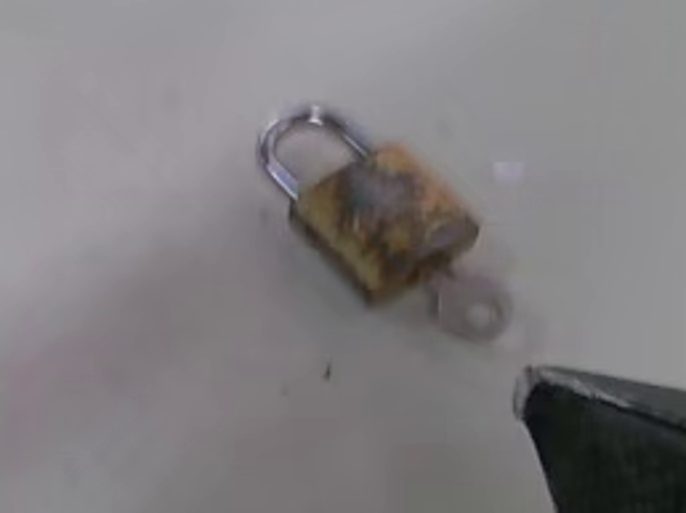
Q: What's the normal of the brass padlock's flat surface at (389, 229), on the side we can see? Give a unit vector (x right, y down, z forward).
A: [0.06, -0.44, -0.90]
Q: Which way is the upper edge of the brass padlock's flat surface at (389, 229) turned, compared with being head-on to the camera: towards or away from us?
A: Away.
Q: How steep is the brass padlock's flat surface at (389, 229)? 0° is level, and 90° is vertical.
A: 13°.
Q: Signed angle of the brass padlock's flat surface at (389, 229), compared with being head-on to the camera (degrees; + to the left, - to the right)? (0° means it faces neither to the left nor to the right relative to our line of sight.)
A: -6
